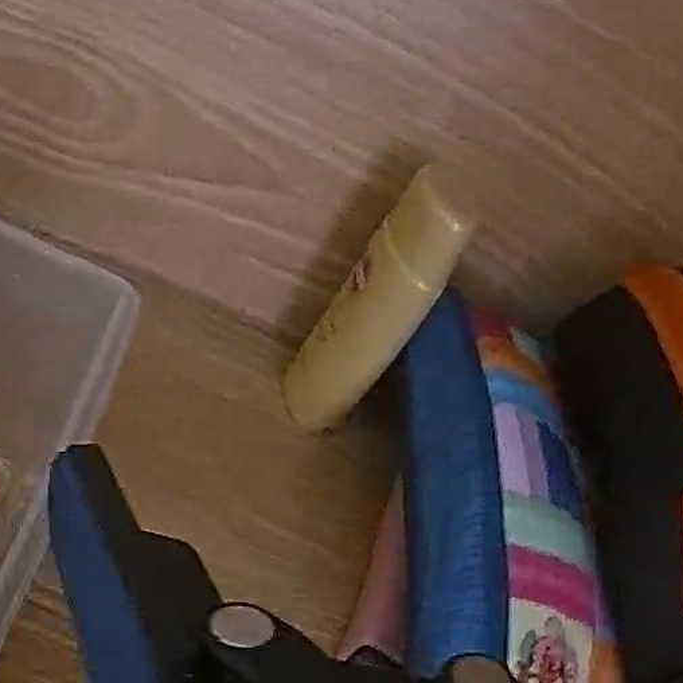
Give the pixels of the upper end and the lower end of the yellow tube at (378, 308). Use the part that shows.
(456, 188) and (292, 423)
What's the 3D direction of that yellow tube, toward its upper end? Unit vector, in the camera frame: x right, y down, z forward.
[0.52, -0.69, -0.51]
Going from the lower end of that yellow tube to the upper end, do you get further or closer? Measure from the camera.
closer
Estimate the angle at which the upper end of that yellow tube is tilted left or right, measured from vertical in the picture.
35 degrees right
